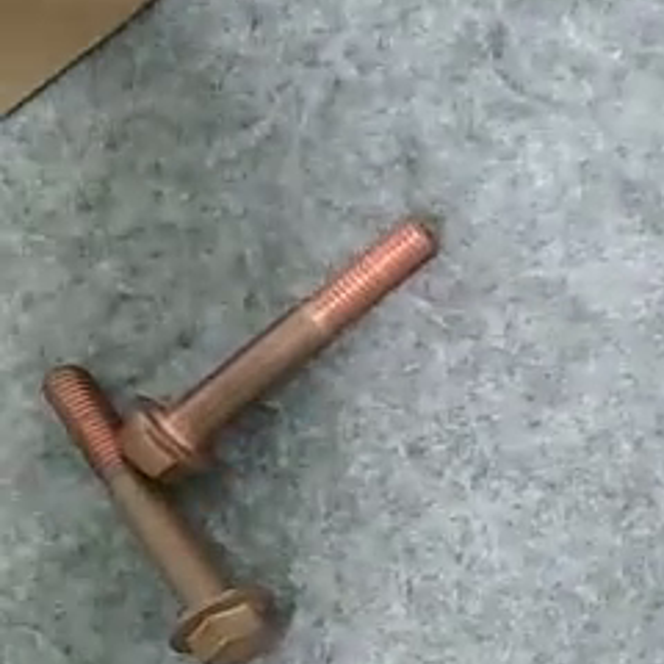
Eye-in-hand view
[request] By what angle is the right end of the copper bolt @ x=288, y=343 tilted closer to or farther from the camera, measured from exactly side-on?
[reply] Closer by 7°.
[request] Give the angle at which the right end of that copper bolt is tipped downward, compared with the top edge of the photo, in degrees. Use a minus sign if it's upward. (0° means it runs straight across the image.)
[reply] -39
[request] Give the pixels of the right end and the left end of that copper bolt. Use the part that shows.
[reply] x=430, y=228 and x=138, y=466
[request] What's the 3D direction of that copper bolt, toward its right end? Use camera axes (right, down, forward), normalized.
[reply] (0.74, -0.67, -0.10)
